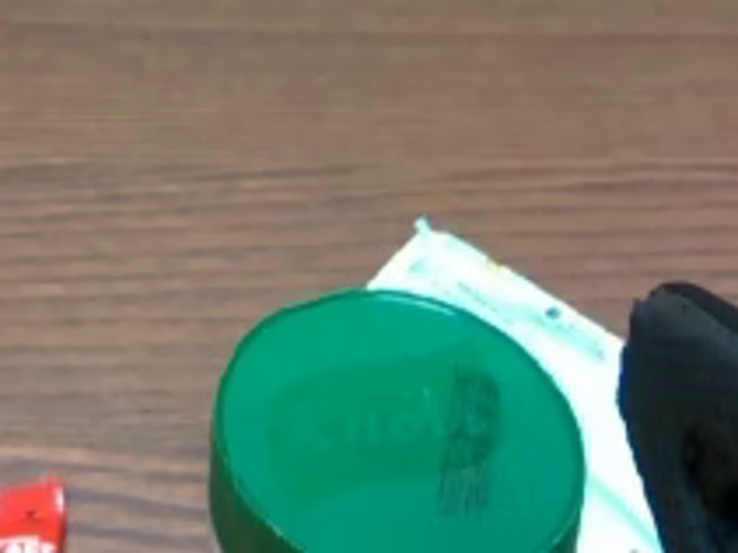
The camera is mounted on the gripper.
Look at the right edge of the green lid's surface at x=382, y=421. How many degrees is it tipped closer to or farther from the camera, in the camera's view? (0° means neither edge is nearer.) Farther from the camera by 8°.
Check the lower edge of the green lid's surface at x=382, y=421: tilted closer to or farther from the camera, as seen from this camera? Closer to the camera.
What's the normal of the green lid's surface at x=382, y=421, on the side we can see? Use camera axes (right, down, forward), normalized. [0.08, -0.77, -0.63]
